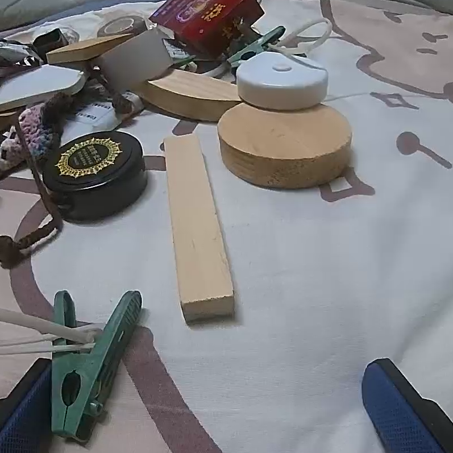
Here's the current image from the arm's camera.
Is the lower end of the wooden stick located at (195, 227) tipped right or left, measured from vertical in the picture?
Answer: Right
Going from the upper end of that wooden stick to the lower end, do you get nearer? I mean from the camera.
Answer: Yep
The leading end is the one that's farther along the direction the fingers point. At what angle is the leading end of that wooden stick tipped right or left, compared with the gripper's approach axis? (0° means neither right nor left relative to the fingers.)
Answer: 11 degrees left
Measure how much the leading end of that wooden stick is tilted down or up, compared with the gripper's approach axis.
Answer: 36 degrees up
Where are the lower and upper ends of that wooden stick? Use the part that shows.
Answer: (210, 321) and (180, 132)
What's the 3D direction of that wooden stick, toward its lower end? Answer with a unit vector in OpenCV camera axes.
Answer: [0.17, 0.70, -0.69]
